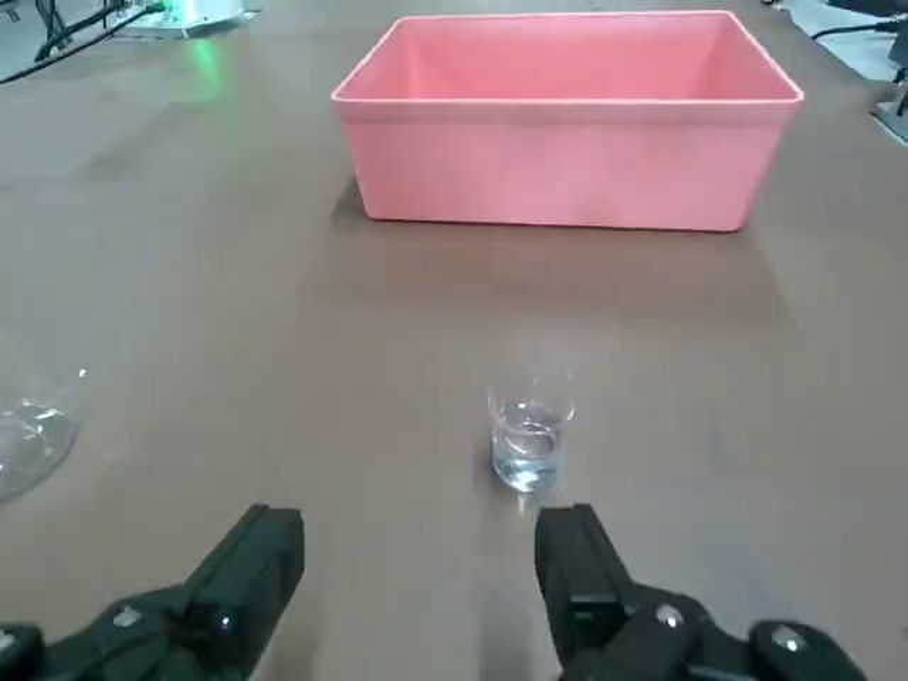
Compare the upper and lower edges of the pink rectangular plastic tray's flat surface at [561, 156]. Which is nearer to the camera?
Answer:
The upper edge.
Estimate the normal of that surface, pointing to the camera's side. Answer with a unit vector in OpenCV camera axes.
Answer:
x=-0.14, y=0.74, z=-0.66
